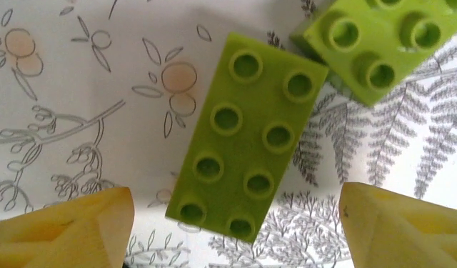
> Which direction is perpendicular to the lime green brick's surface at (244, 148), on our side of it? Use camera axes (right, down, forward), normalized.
[-0.03, 0.33, -0.94]
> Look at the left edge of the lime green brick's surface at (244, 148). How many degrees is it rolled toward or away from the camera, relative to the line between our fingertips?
1° away
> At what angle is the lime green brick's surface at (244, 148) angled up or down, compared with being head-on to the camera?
22° down
